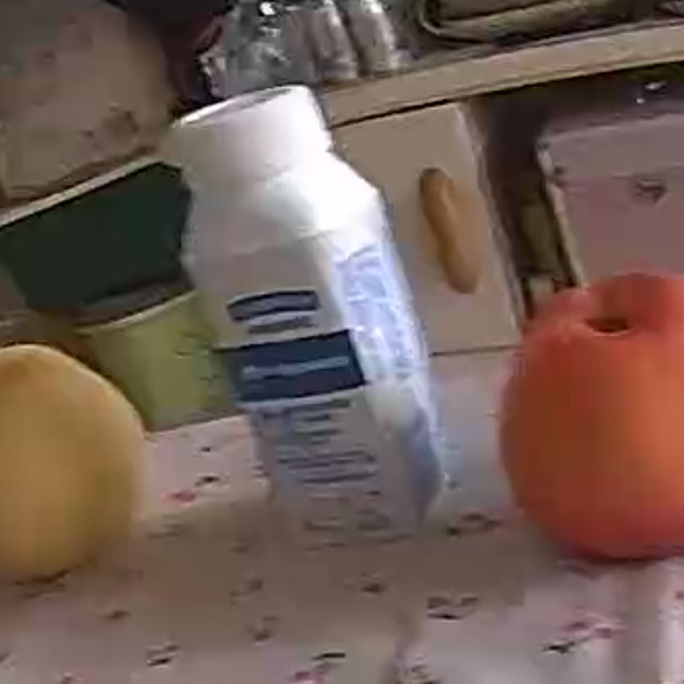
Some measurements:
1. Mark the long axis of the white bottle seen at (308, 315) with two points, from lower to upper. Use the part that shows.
(369, 540) and (243, 94)
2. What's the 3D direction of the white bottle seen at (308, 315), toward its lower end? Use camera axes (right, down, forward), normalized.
(0.24, 0.95, 0.22)
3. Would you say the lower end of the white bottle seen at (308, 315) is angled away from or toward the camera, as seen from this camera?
away from the camera
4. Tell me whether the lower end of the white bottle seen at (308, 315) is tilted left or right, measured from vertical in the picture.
right
